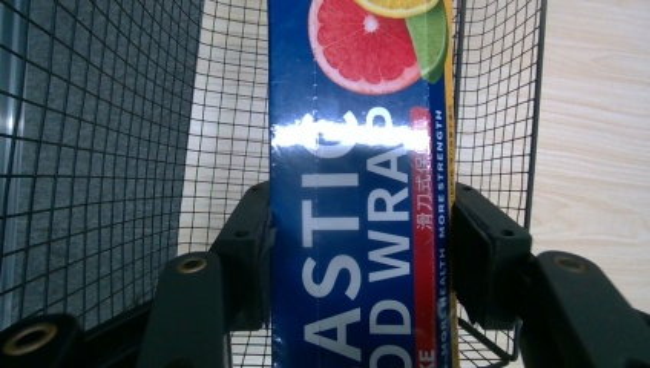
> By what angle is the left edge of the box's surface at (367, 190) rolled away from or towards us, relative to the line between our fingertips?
3° away from us
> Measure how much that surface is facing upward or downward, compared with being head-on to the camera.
0°
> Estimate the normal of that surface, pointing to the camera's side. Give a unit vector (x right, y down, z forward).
(-0.06, -0.03, -1.00)
